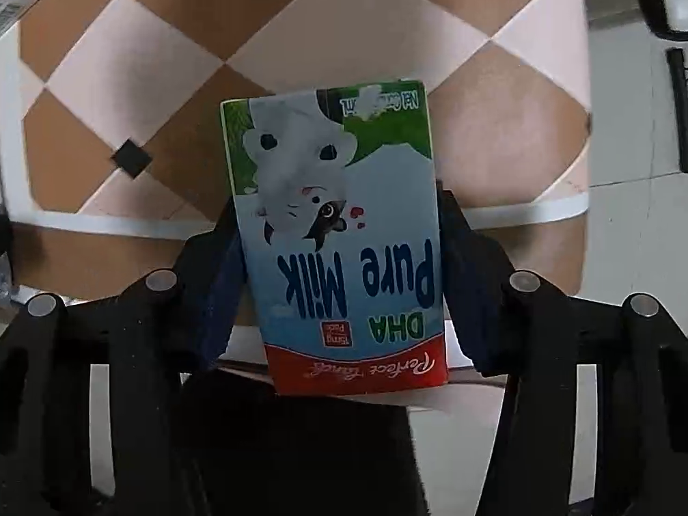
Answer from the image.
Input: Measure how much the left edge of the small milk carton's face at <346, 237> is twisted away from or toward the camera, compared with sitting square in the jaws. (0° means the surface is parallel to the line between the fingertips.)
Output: 5° away from the camera
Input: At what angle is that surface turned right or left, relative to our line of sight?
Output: 4° left
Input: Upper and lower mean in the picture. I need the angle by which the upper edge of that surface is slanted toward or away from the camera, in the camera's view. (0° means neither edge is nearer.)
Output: 17° toward the camera
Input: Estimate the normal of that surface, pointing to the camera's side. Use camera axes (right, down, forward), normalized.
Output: (-0.08, 0.33, -0.94)
